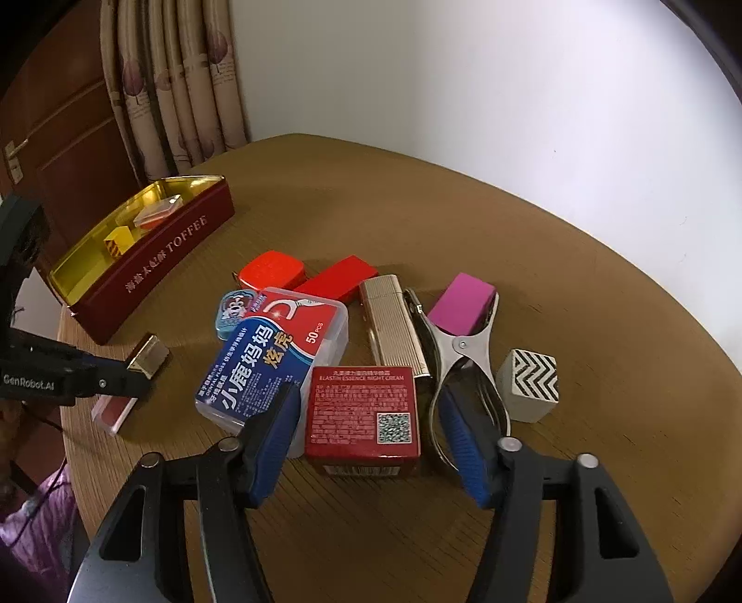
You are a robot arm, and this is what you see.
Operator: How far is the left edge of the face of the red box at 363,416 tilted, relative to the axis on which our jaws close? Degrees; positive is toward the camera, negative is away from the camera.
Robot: -2
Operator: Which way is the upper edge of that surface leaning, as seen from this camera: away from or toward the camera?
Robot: Away.
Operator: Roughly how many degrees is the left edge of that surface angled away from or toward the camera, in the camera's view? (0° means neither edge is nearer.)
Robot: Away by 4 degrees.
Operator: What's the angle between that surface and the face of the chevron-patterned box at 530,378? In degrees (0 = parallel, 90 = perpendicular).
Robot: 2 degrees.
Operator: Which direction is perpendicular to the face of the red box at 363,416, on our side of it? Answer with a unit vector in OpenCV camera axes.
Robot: x=-0.04, y=-0.65, z=-0.76
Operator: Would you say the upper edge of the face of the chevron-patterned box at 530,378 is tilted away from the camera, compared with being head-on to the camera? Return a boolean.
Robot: True
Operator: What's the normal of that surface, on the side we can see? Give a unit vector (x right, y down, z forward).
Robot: x=-0.03, y=-0.68, z=-0.73
